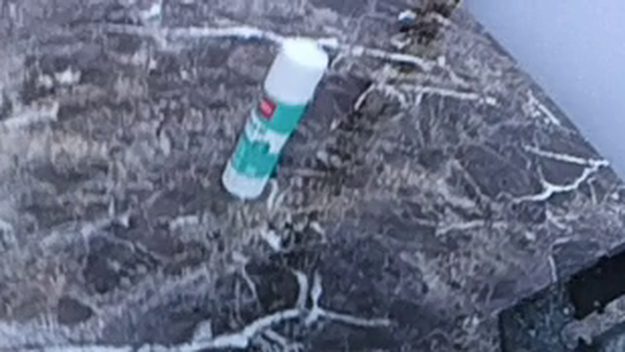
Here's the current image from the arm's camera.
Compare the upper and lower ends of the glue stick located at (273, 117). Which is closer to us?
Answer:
Upper
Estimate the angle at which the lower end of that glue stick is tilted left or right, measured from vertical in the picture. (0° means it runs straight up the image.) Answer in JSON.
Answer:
{"direction": "left", "degrees": 25}
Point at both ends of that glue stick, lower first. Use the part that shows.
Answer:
(238, 197) and (311, 39)
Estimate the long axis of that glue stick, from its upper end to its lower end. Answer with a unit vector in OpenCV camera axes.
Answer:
[-0.37, 0.72, 0.58]
